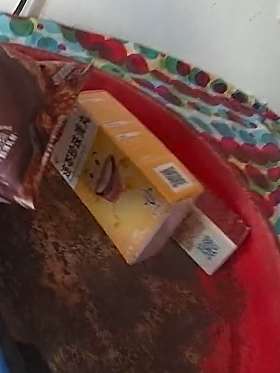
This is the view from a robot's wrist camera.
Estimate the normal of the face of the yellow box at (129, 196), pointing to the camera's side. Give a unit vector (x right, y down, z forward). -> (-0.64, 0.24, -0.73)
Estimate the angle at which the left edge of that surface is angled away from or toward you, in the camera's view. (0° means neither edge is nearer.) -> 43 degrees away
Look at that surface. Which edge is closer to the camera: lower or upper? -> Upper
